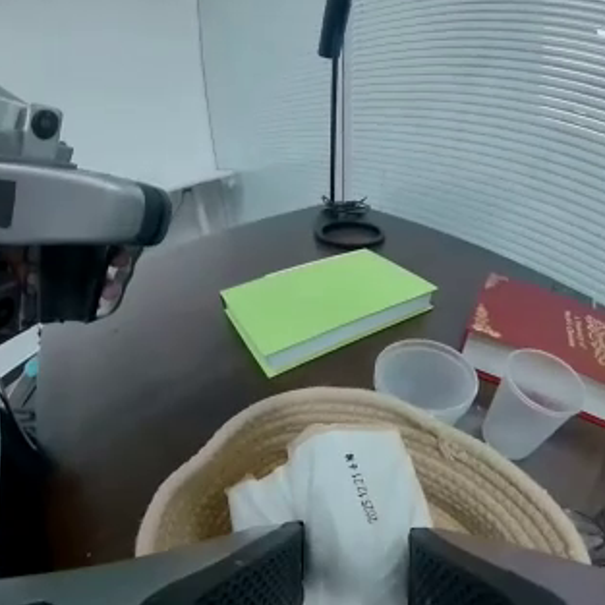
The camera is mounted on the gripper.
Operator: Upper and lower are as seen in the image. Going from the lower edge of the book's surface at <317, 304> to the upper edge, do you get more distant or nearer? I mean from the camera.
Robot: more distant
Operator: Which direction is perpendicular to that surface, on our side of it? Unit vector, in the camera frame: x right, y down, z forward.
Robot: x=-0.09, y=-0.85, z=-0.52
